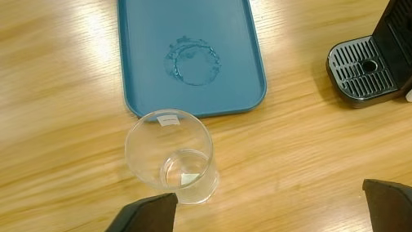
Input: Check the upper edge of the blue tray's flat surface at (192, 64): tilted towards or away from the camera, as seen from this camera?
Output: Away.
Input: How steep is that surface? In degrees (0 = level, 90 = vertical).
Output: 0 deg.
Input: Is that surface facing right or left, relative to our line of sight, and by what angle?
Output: Left by 11 deg.
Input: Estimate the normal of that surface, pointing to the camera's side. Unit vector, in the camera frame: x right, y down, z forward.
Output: x=-0.13, y=-0.51, z=-0.85
